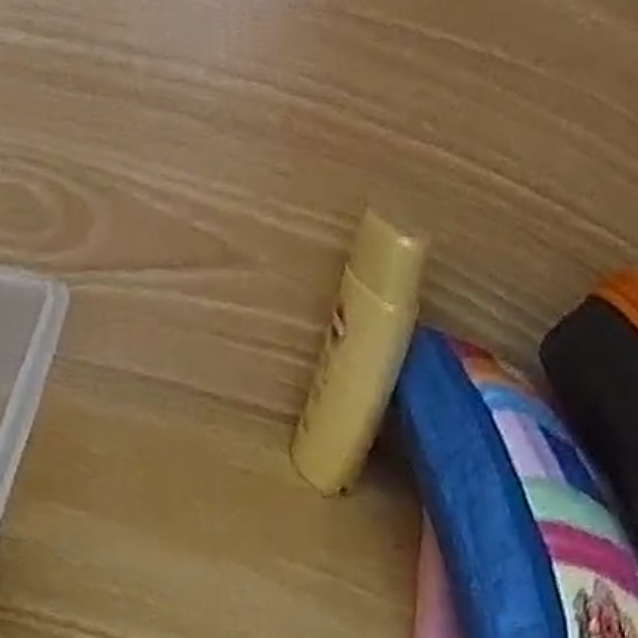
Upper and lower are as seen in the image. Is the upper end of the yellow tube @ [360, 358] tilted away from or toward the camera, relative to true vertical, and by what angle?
1 degree toward
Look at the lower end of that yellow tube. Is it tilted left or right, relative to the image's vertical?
left
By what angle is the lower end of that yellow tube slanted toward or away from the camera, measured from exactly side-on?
20 degrees away
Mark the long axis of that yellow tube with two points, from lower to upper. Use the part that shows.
[315, 492] and [396, 221]
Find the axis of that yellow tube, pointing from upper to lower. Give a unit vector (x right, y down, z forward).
x=-0.30, y=0.90, z=0.32
